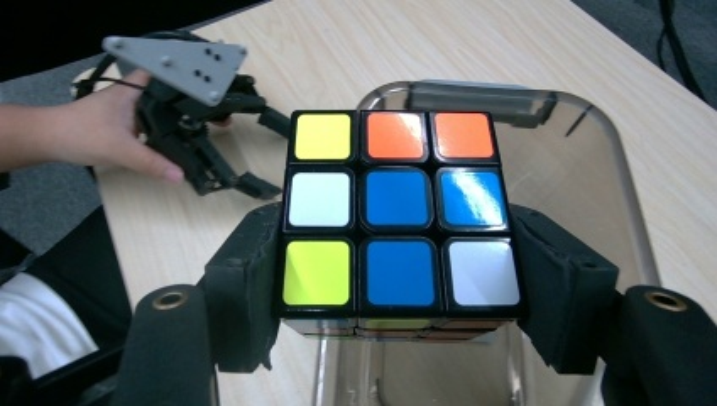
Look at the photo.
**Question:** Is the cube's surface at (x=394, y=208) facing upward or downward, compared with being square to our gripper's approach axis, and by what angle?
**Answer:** upward by 42 deg

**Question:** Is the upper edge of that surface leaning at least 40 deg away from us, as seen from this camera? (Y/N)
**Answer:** N

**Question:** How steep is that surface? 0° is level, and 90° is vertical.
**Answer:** 3 deg

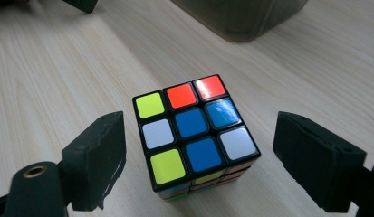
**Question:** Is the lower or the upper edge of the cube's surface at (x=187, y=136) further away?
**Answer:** the upper edge

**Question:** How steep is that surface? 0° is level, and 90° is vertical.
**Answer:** 1 deg

